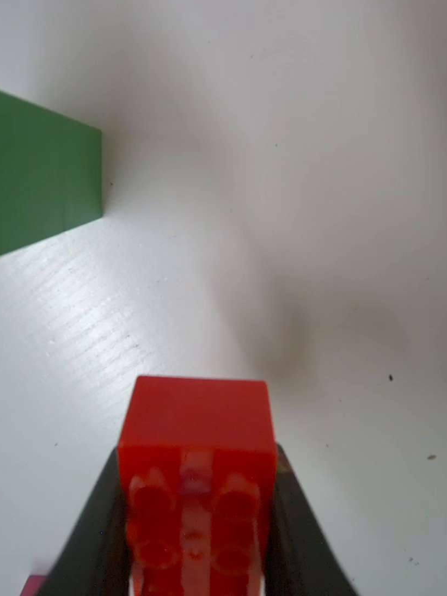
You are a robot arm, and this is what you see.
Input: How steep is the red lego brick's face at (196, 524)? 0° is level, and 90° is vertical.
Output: 5 degrees
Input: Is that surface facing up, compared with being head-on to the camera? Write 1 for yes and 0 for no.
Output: 0
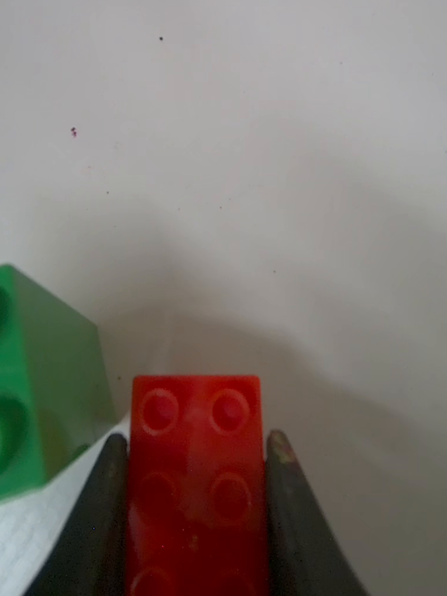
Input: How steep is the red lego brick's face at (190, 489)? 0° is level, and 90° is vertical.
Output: 8 degrees
